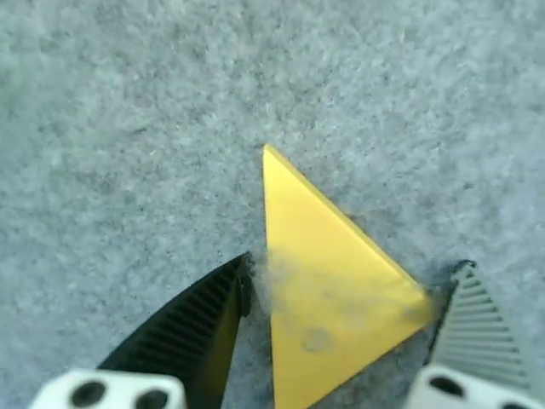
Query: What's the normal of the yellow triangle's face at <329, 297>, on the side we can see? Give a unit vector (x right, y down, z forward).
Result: (-0.10, 0.30, -0.95)
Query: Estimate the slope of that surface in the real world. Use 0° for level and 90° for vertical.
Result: 4 degrees
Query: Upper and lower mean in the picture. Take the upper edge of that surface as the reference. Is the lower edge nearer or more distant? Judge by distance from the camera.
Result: more distant
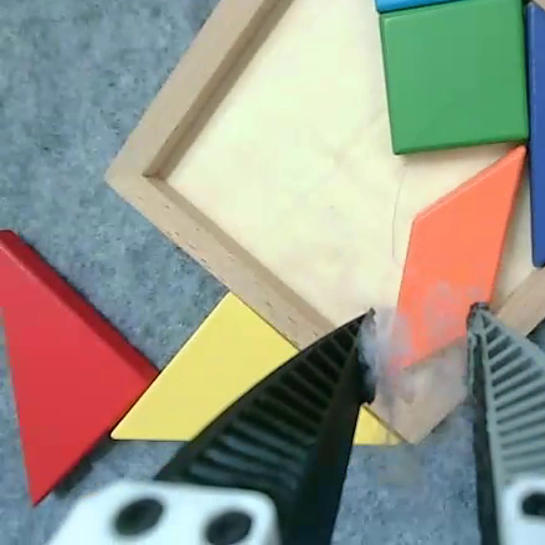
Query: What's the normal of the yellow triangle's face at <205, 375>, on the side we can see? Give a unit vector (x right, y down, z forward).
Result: (-0.34, 0.24, -0.91)
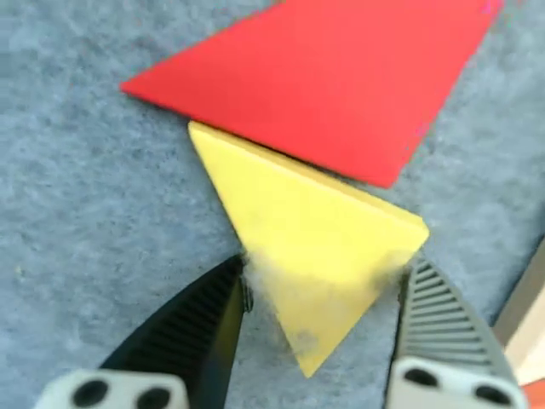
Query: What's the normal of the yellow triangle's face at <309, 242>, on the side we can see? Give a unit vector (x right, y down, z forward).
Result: (-0.08, 0.52, -0.85)
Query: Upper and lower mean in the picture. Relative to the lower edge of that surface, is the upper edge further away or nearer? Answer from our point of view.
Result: nearer
